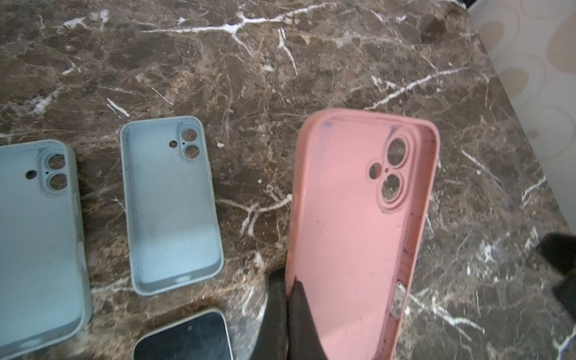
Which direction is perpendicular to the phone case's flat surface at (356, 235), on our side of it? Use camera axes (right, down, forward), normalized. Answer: x=0.32, y=0.15, z=-0.93
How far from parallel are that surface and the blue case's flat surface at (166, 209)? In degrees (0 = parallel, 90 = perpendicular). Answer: 22°.
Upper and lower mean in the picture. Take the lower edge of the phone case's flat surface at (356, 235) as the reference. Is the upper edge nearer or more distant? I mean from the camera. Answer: Nearer.
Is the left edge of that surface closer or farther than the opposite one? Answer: Closer.
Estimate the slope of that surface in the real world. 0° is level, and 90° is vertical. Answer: 23°.
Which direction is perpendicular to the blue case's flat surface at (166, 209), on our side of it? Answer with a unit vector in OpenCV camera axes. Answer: x=0.25, y=-0.23, z=-0.94
